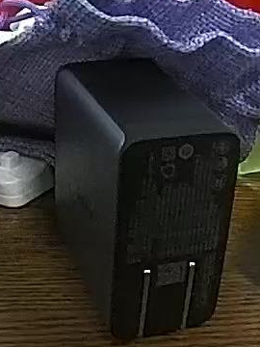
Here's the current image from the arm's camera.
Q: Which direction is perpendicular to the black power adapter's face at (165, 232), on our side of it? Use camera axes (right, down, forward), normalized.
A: [0.35, 0.46, -0.82]
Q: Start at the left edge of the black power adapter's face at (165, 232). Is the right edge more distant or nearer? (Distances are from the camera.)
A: more distant
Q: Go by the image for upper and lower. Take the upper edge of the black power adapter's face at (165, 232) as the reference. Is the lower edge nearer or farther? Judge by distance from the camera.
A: farther
